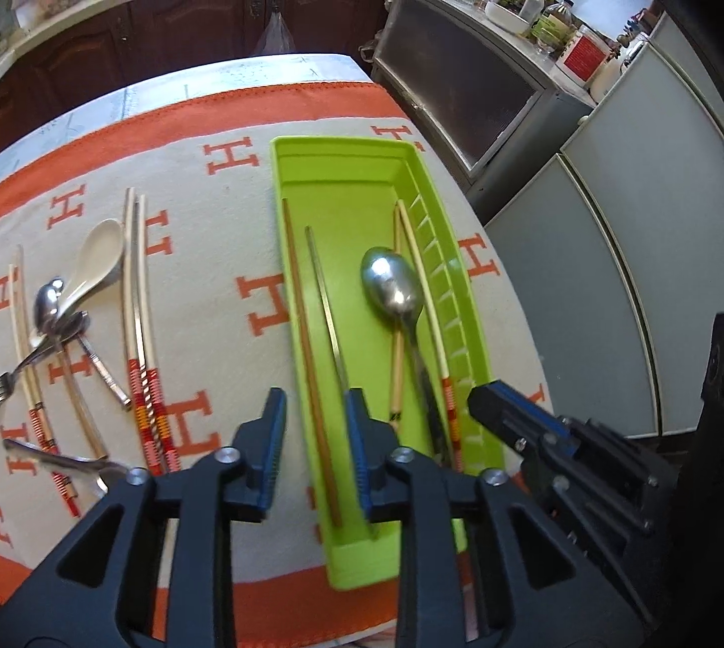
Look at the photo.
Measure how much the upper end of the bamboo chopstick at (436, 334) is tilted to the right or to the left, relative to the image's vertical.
13 degrees to the left
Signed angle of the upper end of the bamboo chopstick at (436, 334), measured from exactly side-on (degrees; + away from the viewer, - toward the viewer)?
9
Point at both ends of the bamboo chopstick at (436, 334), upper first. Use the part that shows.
(398, 200) and (459, 471)
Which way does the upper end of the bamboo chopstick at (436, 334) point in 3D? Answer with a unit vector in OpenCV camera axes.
[-0.18, -0.96, 0.22]
